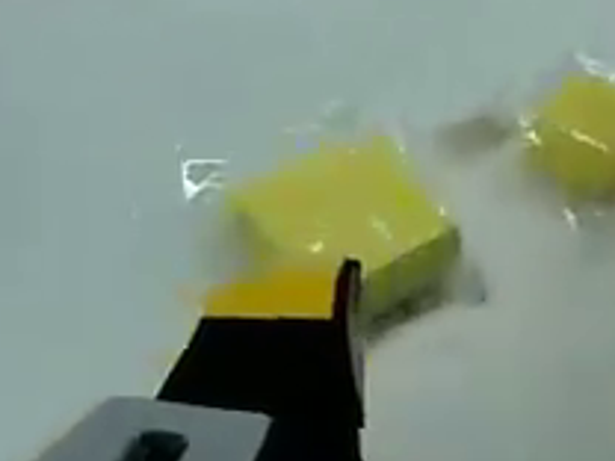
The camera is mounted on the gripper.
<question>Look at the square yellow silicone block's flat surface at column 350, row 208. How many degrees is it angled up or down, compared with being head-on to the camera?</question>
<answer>38° up</answer>
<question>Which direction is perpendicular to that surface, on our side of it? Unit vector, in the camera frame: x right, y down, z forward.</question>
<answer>[0.07, -0.58, -0.81]</answer>
